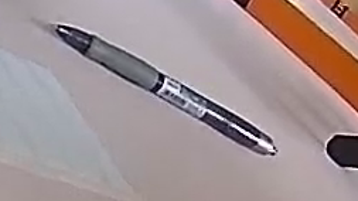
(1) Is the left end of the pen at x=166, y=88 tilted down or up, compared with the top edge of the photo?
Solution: up
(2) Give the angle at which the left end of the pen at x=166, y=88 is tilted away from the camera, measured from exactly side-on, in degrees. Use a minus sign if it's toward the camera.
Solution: -29
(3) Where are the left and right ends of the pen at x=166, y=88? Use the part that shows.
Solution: x=55, y=27 and x=275, y=152
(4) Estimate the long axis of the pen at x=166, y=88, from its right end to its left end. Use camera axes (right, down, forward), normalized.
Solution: (-0.77, -0.41, -0.50)
